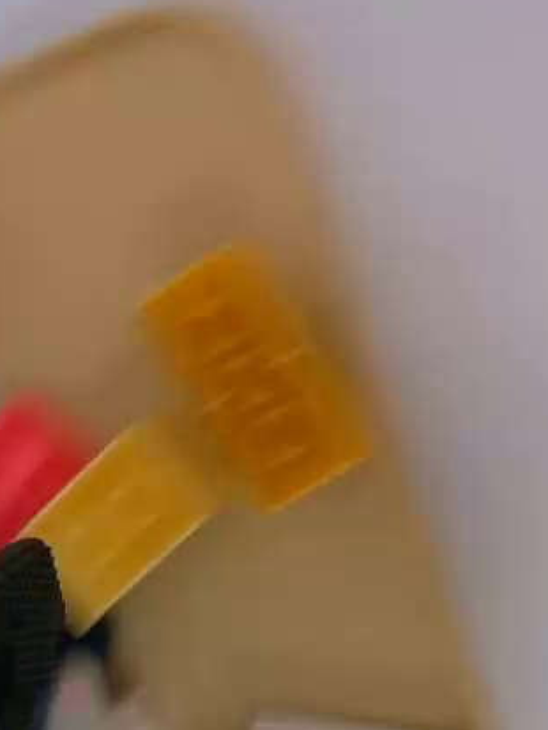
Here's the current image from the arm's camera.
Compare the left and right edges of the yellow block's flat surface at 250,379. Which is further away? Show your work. Normal (right, down, forward): x=-0.33, y=0.18, z=-0.93
Result: Left.
